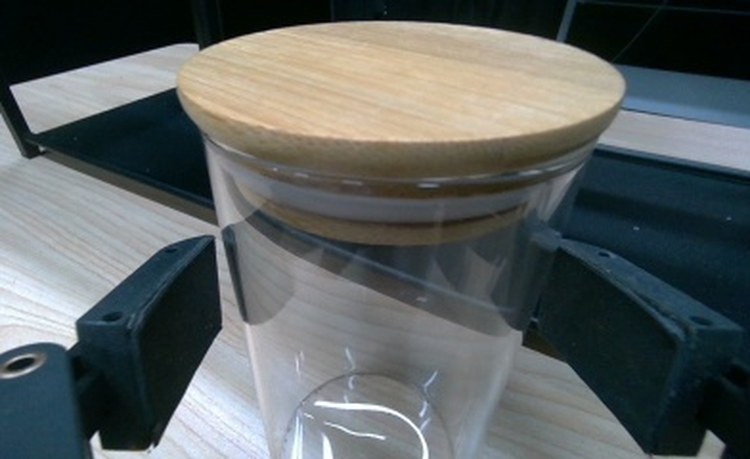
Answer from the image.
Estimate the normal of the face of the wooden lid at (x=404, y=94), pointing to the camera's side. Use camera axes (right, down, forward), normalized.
x=0.04, y=-0.80, z=-0.60
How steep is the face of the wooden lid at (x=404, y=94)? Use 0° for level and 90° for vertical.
1°
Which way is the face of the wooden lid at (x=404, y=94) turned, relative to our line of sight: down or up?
Up
